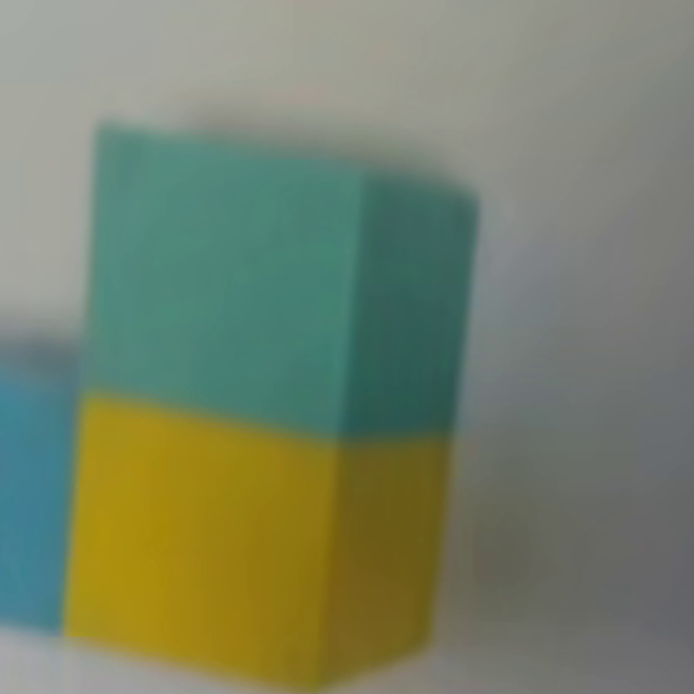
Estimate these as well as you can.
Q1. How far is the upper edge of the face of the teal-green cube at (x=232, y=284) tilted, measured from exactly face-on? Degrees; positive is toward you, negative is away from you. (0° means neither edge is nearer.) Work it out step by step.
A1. Normal (right, down, forward): x=-0.42, y=0.07, z=-0.91
Result: 2

